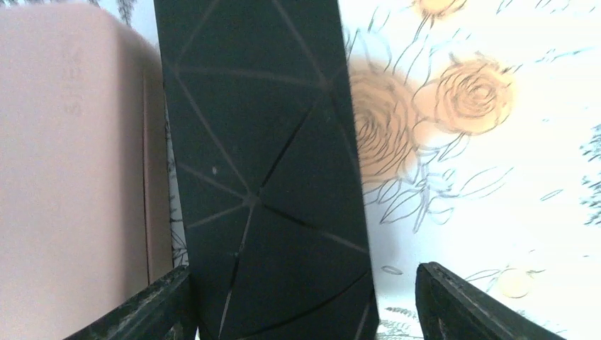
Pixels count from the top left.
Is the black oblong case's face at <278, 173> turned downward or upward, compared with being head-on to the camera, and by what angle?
Down by 3°
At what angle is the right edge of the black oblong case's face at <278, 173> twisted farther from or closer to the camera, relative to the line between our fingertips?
Closer by 5°
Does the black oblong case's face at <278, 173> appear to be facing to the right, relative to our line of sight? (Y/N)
N
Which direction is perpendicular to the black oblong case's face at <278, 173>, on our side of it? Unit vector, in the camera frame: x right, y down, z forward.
[-0.11, 0.05, -0.99]
